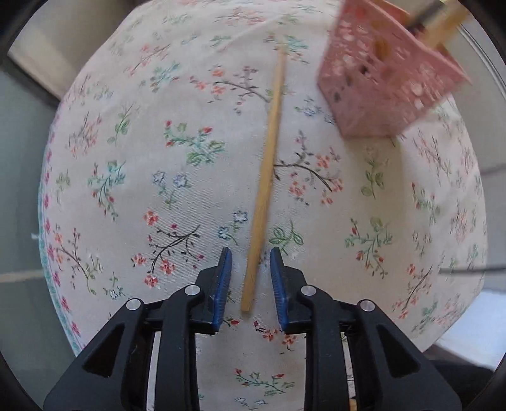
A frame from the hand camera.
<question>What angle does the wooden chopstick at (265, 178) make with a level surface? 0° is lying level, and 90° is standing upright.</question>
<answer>1°</answer>
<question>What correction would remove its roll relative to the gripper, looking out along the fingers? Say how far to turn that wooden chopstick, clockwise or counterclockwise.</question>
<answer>turn it CCW by 9°</answer>
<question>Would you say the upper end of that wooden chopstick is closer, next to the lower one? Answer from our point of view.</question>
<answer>no</answer>
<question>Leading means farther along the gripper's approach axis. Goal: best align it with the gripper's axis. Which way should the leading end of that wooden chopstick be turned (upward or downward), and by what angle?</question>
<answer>turn it down by 67°</answer>
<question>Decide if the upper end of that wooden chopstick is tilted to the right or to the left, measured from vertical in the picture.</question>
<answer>right</answer>
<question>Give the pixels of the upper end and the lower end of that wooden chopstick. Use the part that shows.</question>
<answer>(283, 47) and (244, 311)</answer>
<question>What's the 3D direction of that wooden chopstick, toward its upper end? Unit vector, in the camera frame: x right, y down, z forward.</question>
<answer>(0.15, -0.98, 0.14)</answer>
